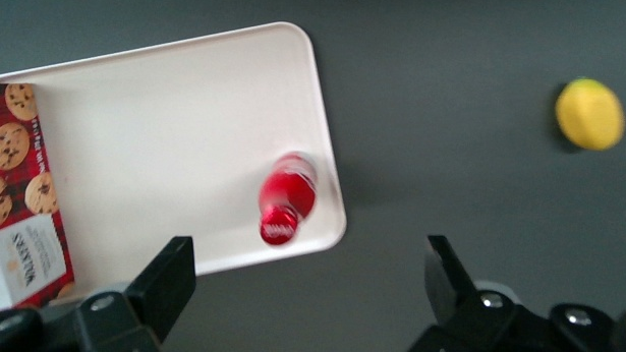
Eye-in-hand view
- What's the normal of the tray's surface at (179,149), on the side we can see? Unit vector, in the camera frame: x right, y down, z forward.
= [0.02, 0.20, -0.98]
